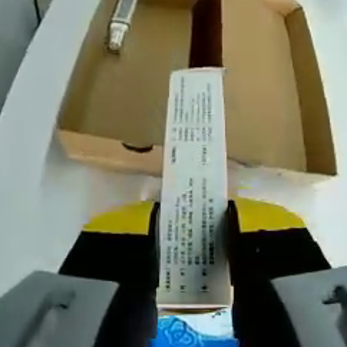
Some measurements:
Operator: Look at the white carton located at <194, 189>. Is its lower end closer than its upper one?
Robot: Yes.
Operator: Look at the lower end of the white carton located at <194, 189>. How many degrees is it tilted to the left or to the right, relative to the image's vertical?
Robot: 2° left.
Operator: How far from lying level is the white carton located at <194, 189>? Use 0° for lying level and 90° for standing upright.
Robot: 9°.
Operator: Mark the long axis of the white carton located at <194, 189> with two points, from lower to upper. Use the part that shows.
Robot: <190, 310> and <197, 67>
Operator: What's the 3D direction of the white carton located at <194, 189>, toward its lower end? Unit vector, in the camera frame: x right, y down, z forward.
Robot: x=-0.07, y=0.89, z=-0.46
